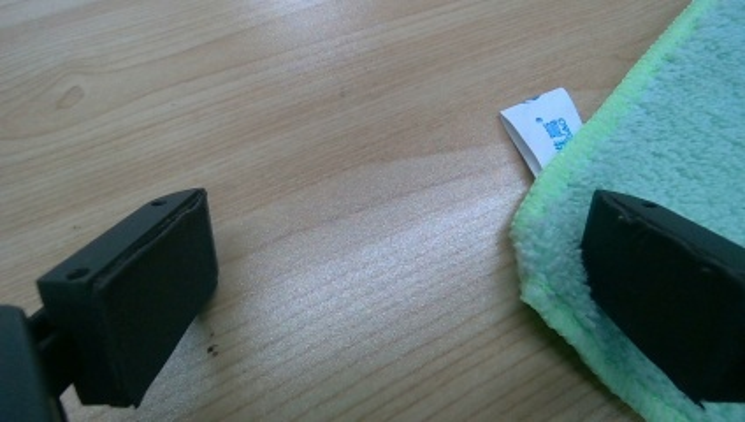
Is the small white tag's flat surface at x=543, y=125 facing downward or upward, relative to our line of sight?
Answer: upward
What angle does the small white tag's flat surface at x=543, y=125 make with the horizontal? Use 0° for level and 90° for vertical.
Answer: 0°
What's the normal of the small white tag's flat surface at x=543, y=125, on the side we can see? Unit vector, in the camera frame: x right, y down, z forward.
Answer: x=0.03, y=-0.40, z=-0.92
